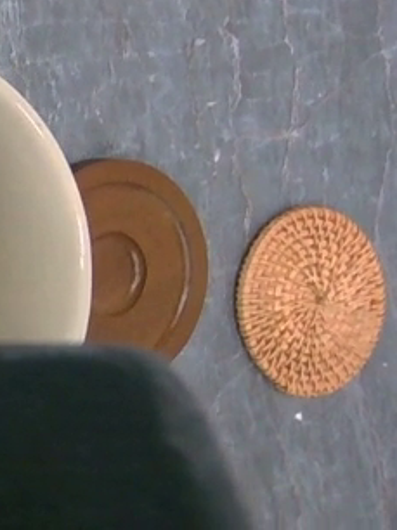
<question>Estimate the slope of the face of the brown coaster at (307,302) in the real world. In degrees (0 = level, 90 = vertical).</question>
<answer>0 degrees</answer>
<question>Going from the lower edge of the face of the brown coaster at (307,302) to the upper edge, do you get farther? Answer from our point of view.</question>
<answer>no</answer>
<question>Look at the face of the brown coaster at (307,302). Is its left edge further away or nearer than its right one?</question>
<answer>nearer</answer>
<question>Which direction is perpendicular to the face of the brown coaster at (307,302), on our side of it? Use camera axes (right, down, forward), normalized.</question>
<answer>x=0.76, y=0.13, z=-0.64</answer>
